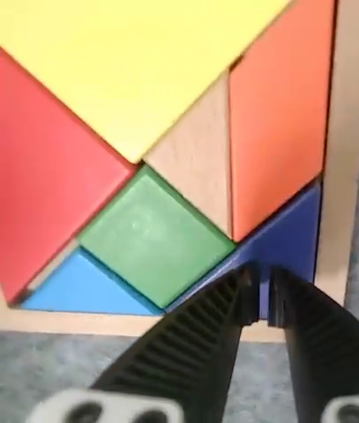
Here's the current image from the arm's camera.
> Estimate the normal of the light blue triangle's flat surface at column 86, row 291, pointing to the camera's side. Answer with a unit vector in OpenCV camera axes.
x=-0.33, y=0.44, z=-0.83
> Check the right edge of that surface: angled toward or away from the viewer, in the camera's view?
Toward.
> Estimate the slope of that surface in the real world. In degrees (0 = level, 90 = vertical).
4 deg.
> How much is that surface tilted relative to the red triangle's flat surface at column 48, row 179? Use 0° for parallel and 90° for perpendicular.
3 deg.
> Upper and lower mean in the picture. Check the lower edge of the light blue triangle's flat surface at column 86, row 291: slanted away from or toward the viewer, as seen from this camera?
Away.
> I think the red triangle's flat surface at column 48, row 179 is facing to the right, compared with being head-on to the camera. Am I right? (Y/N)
N
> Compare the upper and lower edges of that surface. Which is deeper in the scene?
Lower.
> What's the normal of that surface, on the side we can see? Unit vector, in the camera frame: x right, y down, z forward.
x=-0.33, y=0.40, z=-0.85
